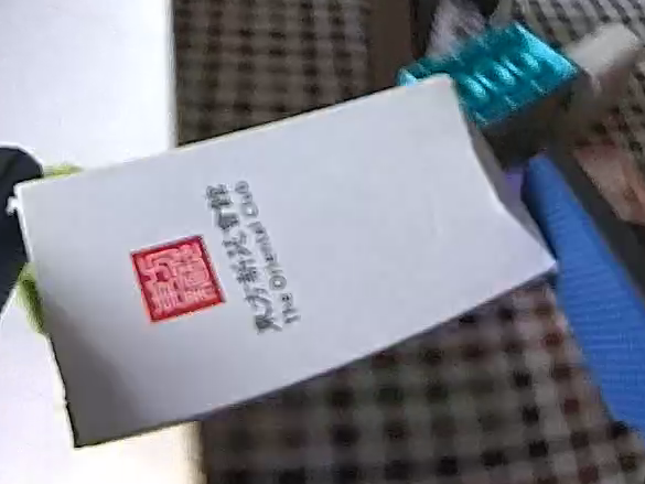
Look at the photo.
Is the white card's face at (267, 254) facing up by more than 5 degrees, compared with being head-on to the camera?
yes
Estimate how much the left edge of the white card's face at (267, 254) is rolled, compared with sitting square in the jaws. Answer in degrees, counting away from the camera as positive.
-5
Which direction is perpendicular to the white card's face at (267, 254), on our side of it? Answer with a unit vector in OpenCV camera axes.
x=0.15, y=-0.26, z=-0.96
